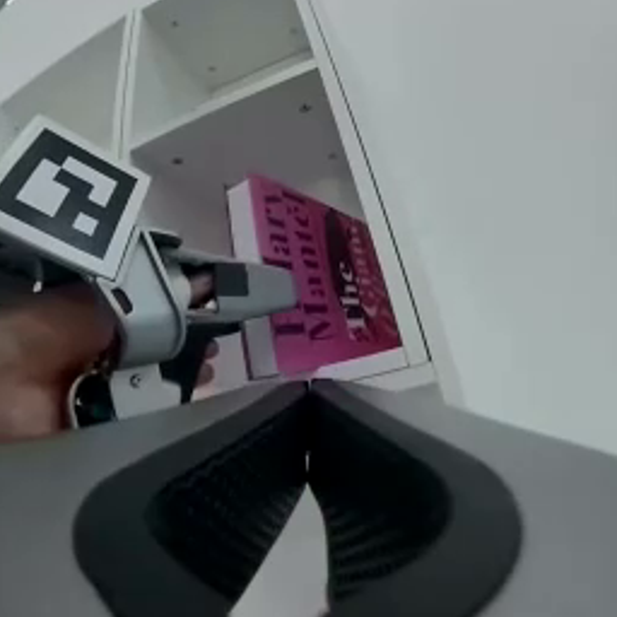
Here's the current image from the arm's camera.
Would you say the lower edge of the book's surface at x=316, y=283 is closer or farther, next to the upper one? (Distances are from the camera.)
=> closer
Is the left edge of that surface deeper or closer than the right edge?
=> closer
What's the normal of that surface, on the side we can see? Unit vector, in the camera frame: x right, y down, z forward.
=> [0.74, -0.27, -0.62]
